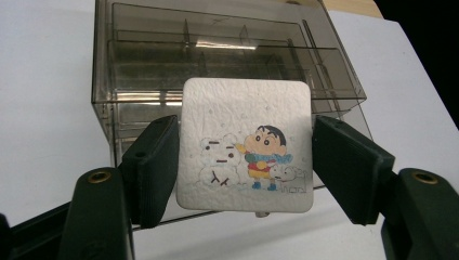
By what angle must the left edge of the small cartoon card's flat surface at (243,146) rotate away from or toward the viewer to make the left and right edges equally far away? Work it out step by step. Normal (right, down, forward): (0.01, -0.20, -0.98)
Result: Turn it 4° away from the viewer.
